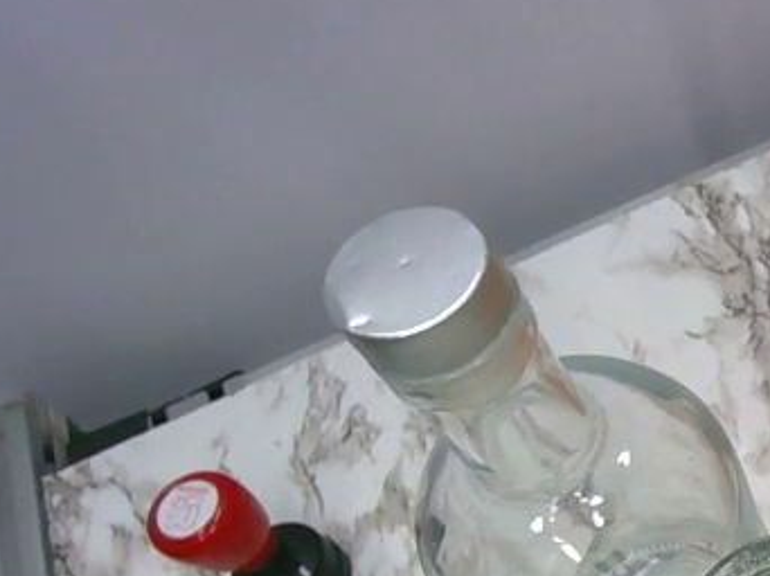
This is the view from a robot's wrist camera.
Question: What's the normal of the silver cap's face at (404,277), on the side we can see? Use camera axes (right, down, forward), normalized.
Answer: (-0.40, -0.62, -0.67)

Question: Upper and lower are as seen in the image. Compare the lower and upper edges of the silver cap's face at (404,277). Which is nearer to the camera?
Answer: lower

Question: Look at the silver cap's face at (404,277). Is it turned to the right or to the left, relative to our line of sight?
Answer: left

